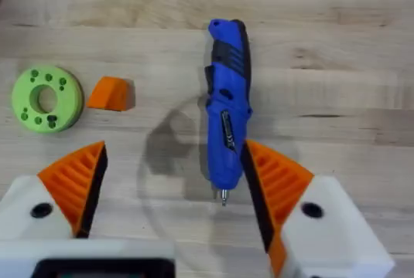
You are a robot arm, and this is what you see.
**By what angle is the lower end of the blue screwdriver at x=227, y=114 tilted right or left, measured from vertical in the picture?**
3° left

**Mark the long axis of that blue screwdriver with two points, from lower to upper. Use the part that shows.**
x=223, y=205 and x=232, y=18

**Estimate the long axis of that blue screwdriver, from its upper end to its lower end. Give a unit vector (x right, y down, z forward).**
(-0.05, 1.00, 0.02)

